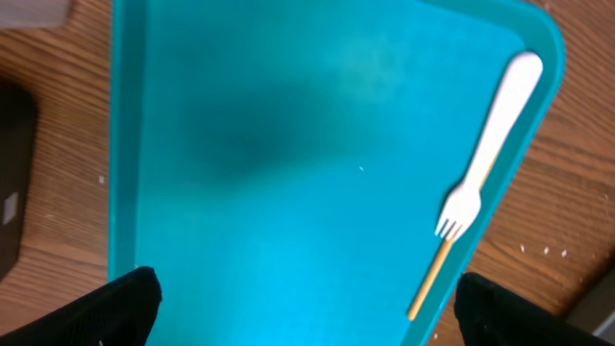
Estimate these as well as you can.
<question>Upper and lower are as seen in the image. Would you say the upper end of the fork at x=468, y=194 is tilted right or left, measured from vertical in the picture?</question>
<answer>right</answer>
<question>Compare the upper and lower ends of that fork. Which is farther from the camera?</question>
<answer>lower</answer>
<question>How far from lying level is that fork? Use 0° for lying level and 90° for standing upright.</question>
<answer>1 degree</answer>
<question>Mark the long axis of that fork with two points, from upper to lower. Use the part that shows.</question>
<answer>x=531, y=52 and x=410, y=320</answer>
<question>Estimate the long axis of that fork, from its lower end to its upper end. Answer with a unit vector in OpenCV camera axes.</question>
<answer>(0.21, -0.90, -0.37)</answer>
